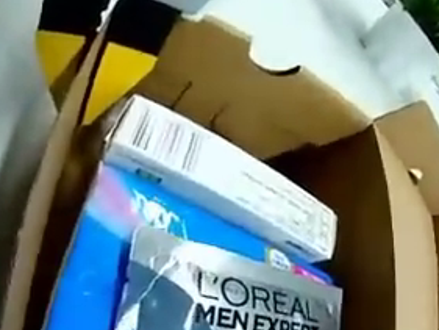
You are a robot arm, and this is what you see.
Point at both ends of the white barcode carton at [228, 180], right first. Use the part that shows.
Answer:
[336, 248] and [114, 124]
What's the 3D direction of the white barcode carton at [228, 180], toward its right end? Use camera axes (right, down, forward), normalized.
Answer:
(0.83, 0.46, 0.31)
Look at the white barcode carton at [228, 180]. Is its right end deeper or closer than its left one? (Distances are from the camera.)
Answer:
deeper
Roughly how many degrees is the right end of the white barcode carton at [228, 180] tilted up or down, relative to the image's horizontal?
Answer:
29 degrees down
